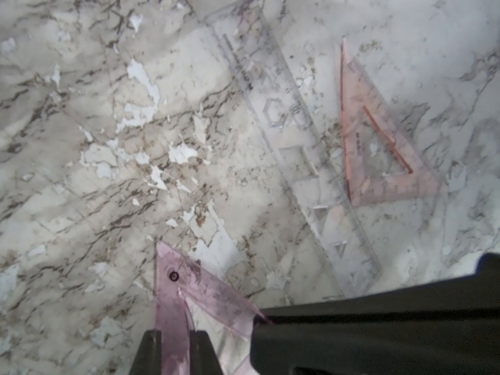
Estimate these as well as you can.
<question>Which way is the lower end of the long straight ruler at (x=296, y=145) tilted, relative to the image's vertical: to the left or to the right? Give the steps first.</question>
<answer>Ends: lower (x=370, y=293); upper (x=223, y=0)
Result: Right</answer>
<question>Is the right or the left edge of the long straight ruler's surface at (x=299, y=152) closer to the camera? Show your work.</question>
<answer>Normal (right, down, forward): (0.56, -0.07, -0.82)
Result: Left</answer>
